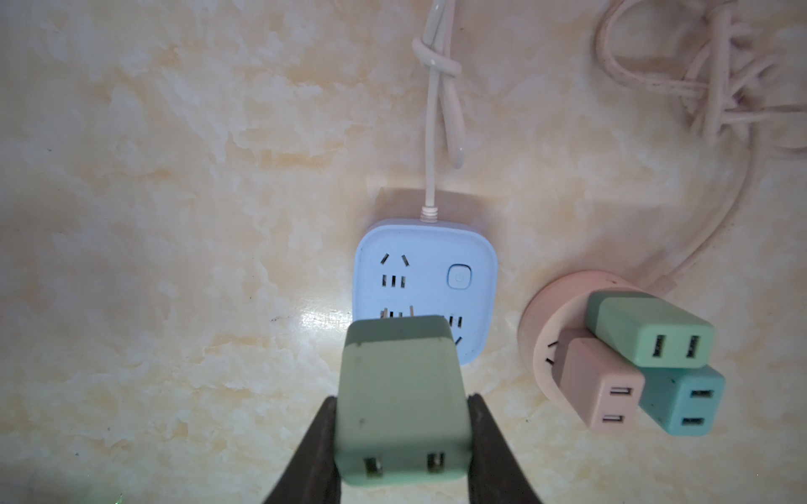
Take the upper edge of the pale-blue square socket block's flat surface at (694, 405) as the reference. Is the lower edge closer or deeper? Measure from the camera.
Deeper
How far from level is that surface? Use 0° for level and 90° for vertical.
1 degree
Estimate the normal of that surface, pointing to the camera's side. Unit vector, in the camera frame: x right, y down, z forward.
x=-0.02, y=0.29, z=-0.96
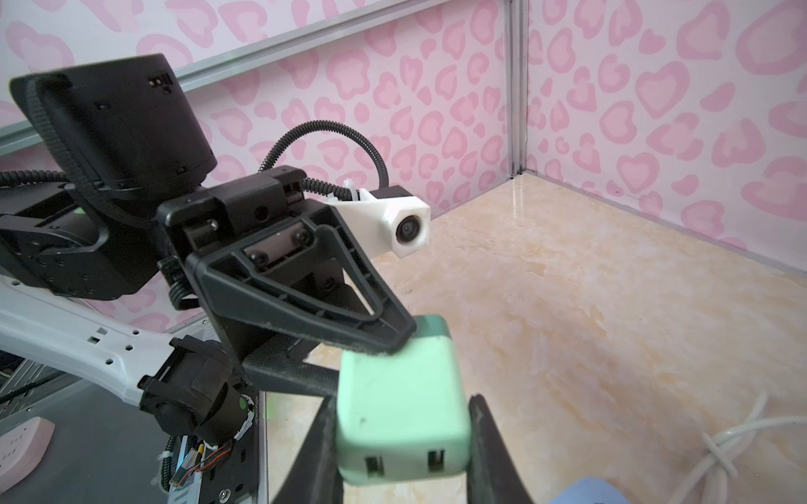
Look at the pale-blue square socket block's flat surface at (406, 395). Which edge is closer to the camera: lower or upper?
The lower edge
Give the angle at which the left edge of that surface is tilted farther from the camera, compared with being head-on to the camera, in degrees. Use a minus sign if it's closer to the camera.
3
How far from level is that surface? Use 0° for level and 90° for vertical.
11 degrees
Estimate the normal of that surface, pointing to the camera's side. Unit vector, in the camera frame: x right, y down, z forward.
x=-0.06, y=-0.82, z=-0.57
